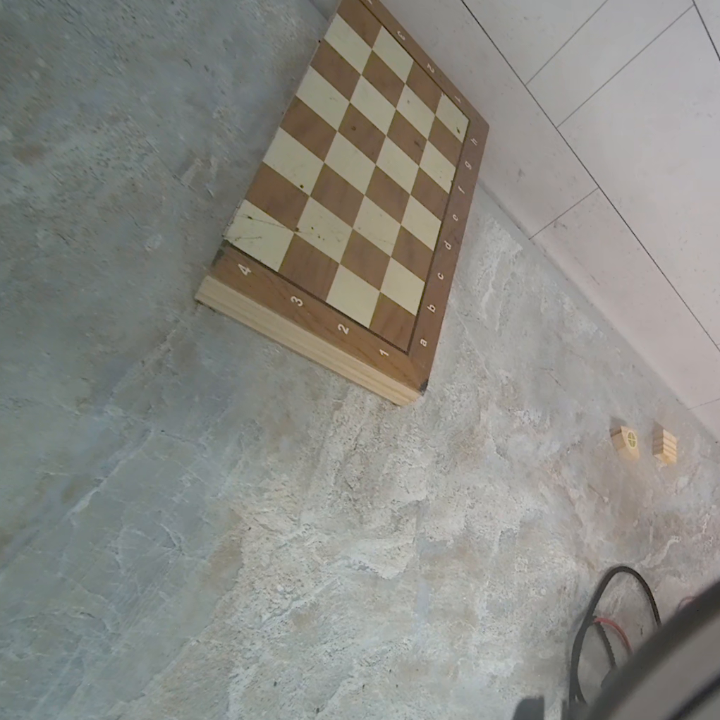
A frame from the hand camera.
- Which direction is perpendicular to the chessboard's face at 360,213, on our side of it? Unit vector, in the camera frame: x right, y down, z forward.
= (0.45, -0.31, -0.84)
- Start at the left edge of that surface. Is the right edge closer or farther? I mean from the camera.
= farther
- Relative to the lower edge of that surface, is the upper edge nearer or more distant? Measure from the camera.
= more distant
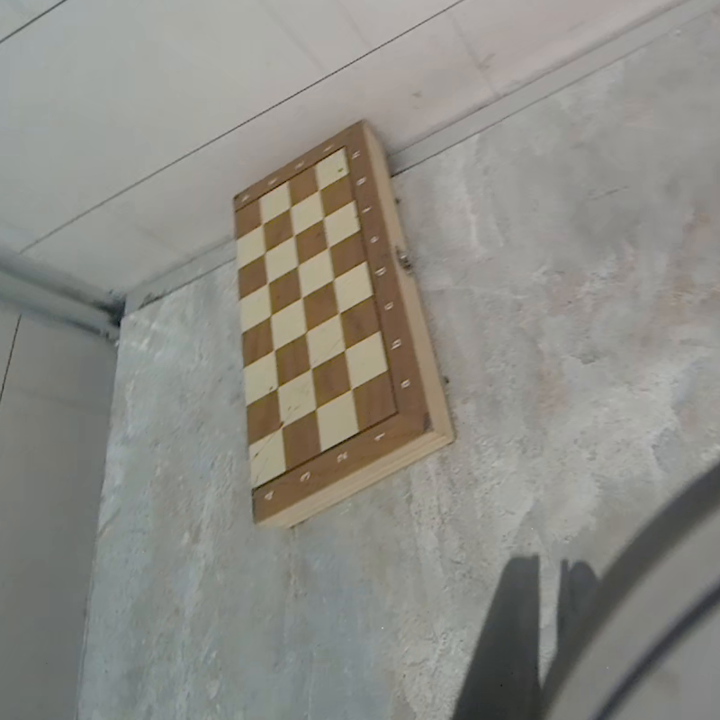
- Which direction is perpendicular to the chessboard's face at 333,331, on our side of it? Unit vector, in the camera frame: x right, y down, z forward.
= (-0.57, -0.30, -0.76)
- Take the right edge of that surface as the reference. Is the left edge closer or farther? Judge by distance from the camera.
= farther
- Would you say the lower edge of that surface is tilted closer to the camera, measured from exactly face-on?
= yes
